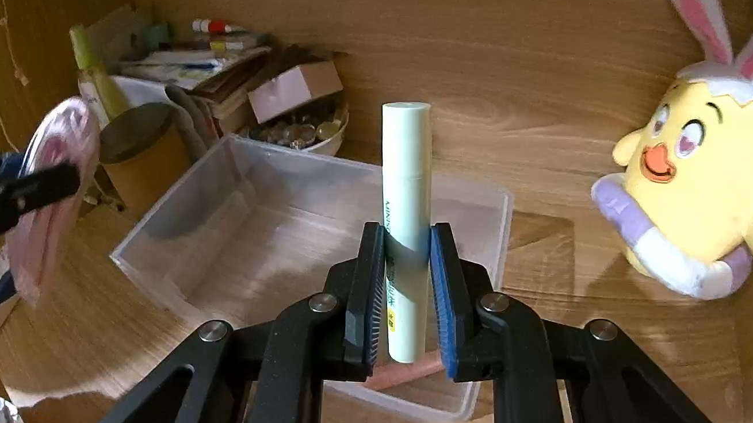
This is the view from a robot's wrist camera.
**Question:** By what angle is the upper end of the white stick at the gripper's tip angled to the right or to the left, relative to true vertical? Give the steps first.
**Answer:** Ends: upper (407, 103); lower (408, 362)
Axis, lower to upper (right, down, forward): [-0.03, -0.92, -0.40]
Up: [-0.09, -0.67, -0.73]
Result: Right by 2 deg.

